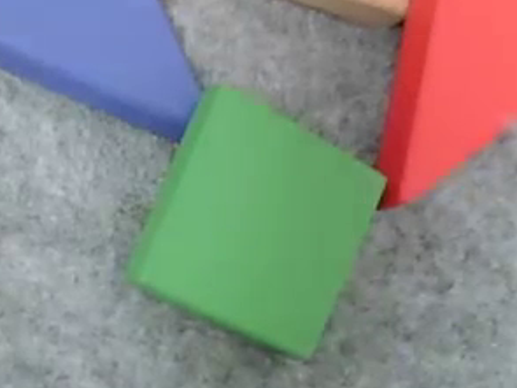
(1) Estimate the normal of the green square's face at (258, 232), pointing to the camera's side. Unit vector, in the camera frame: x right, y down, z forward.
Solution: [0.40, -0.15, -0.90]
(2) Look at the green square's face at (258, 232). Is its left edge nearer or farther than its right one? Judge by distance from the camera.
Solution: nearer
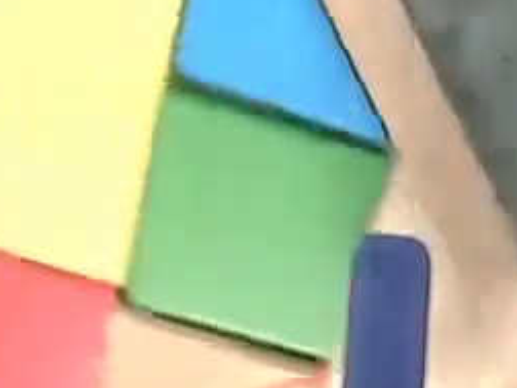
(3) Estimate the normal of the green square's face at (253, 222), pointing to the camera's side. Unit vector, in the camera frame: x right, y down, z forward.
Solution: [-0.21, 0.24, -0.95]
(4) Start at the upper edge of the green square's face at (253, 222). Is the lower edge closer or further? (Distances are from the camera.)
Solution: further
